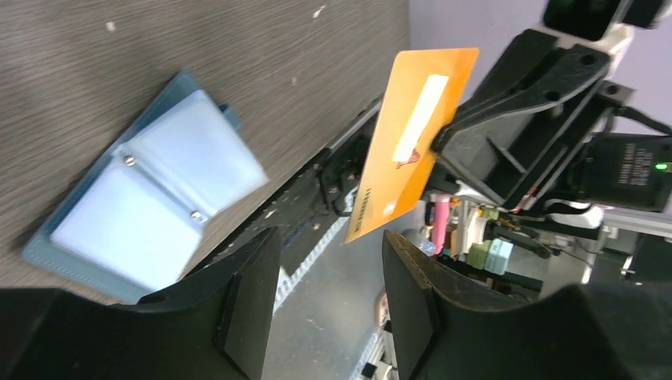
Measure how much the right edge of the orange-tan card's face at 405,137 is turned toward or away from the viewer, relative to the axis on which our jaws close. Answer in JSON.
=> {"direction": "away", "degrees": 38}
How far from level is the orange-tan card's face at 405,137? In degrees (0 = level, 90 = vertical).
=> 26 degrees
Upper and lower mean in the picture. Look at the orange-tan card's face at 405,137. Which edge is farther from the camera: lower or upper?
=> the lower edge
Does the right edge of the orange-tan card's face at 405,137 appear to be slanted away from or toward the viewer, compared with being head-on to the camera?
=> away
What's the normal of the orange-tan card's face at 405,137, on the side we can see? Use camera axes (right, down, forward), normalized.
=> (0.62, 0.55, -0.56)
